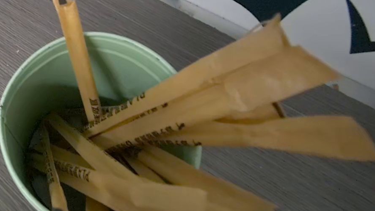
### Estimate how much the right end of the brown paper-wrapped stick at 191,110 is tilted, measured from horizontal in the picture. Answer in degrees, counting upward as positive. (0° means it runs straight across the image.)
21

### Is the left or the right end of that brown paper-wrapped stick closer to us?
right

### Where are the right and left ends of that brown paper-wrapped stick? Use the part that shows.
325,59 and 95,148

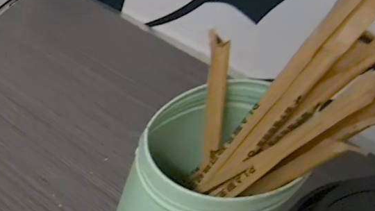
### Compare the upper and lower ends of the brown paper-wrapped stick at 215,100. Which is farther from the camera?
lower

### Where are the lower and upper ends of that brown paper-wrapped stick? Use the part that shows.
209,167 and 222,27

